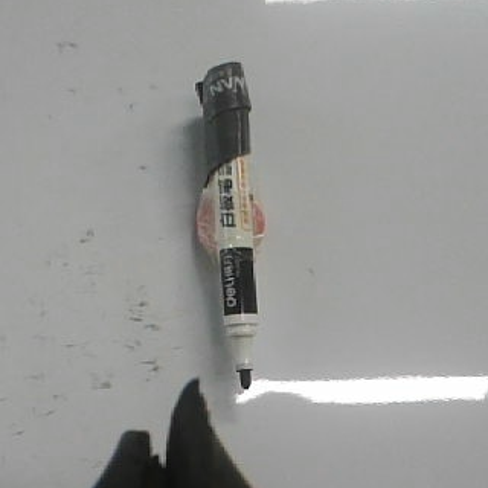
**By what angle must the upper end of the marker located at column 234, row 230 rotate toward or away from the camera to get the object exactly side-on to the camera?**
turn it toward the camera by 8 degrees

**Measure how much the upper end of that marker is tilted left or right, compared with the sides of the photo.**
left by 4 degrees

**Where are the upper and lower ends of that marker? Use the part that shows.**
column 222, row 63 and column 245, row 388

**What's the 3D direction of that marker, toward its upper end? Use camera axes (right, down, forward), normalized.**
[-0.08, -0.99, 0.11]

